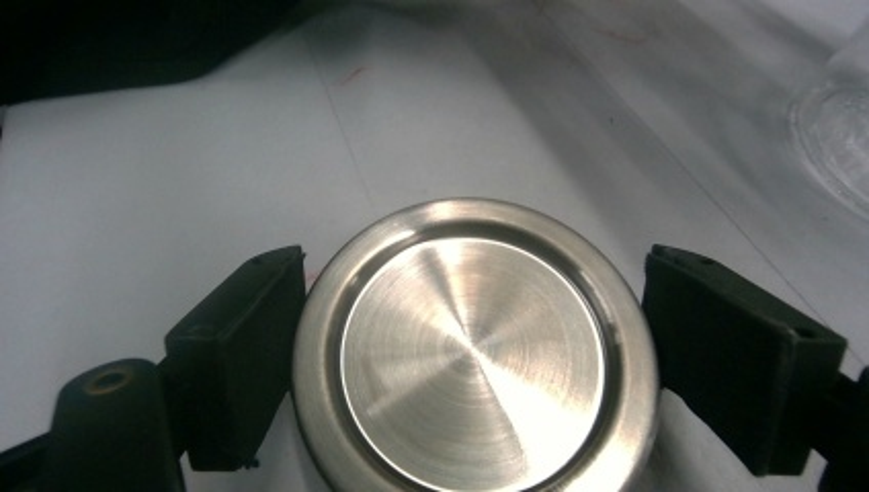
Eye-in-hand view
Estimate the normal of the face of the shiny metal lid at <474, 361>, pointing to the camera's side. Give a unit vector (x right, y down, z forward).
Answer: x=-0.04, y=-0.51, z=-0.86
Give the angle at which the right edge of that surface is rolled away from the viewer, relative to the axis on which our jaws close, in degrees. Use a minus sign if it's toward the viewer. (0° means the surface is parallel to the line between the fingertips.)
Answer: -3
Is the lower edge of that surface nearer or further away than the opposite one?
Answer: nearer
